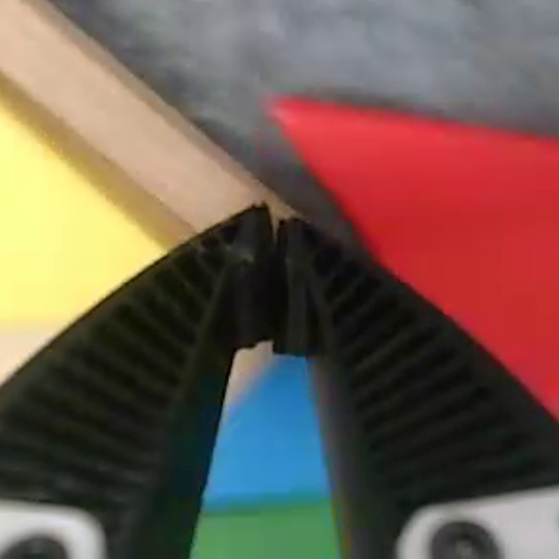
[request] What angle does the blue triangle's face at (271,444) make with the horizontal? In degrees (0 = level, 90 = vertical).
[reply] 2°.
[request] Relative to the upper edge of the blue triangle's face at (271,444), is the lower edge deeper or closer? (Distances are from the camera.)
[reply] Deeper.
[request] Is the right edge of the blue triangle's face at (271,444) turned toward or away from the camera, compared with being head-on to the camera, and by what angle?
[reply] 1° away.
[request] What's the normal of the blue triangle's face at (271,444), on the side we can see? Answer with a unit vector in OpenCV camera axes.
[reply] x=0.02, y=0.36, z=-0.93
